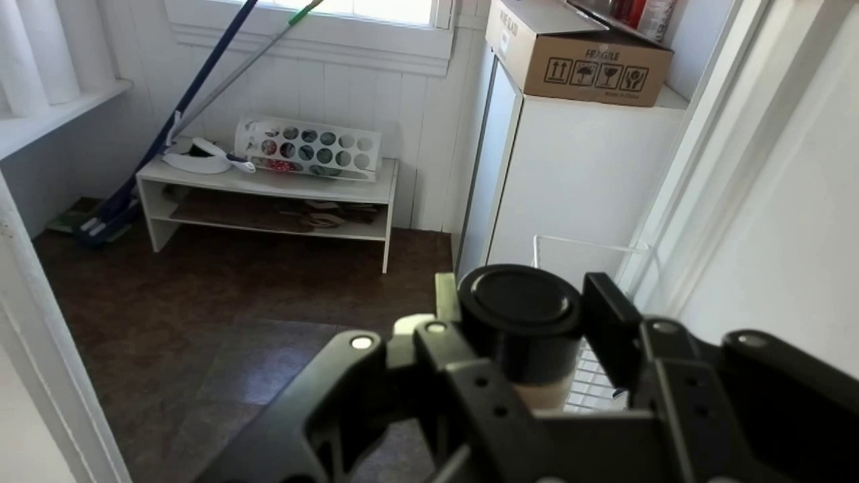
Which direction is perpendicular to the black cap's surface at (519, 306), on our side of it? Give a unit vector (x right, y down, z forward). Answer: x=0.09, y=-0.89, z=-0.44
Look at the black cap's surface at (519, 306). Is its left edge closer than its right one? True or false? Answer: True
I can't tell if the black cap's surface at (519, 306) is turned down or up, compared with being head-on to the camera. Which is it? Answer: Up
